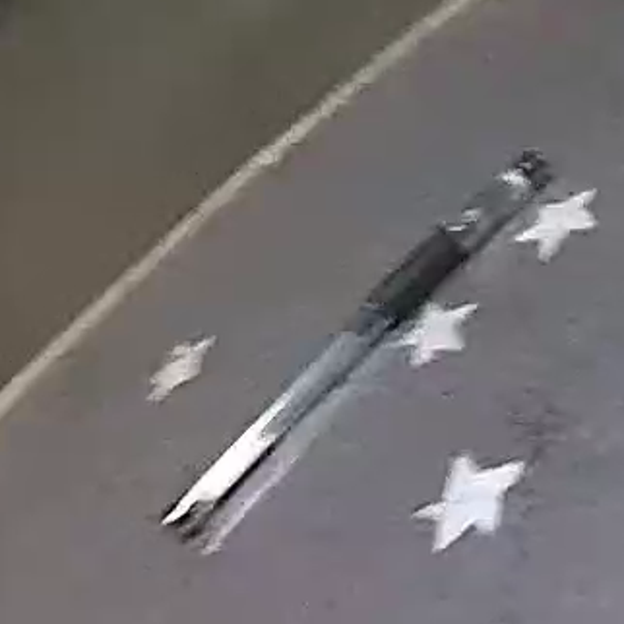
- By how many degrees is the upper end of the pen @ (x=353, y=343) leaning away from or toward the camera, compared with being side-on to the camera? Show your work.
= Ends: upper (x=545, y=159); lower (x=172, y=534)
Axis, lower to upper (right, down, forward): x=0.73, y=-0.67, z=0.12
Result: 8 degrees away.
